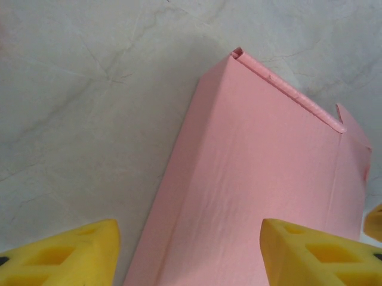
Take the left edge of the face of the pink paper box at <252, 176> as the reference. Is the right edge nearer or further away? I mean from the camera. Further away.
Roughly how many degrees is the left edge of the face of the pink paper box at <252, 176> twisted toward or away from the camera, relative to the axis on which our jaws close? 27 degrees toward.
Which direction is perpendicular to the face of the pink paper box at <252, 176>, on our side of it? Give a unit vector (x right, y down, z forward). x=0.46, y=-0.10, z=-0.88
